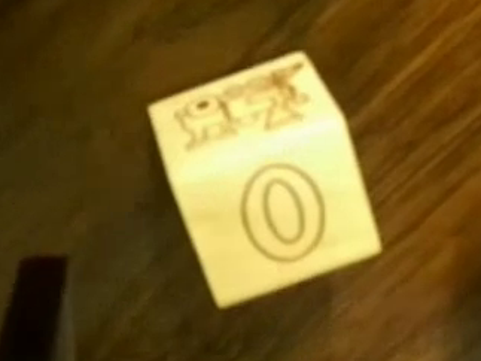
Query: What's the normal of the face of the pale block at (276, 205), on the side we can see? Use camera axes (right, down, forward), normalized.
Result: x=0.06, y=0.44, z=-0.90
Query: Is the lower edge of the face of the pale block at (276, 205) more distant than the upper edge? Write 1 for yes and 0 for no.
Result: 1
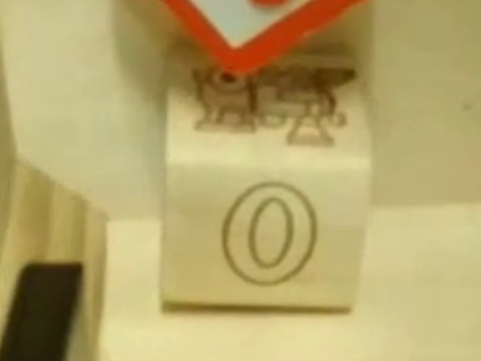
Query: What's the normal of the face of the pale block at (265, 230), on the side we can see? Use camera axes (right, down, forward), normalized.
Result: x=0.02, y=0.62, z=-0.79
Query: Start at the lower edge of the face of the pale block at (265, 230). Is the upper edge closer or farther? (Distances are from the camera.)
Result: Closer.
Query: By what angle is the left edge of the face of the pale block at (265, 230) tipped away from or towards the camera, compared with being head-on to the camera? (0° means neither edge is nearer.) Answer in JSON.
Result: {"direction": "towards", "degrees": 3}
